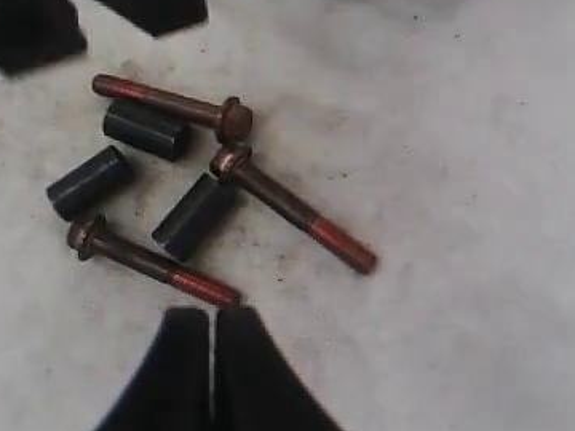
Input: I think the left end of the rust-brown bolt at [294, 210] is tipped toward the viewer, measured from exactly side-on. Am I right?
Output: no
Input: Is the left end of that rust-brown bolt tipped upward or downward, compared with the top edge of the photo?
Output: up
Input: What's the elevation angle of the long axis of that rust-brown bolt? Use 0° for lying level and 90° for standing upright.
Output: 4 degrees
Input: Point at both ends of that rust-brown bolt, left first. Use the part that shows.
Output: [218, 153] and [373, 269]
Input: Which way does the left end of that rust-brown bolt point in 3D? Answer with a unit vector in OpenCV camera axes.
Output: (-0.79, -0.59, 0.15)
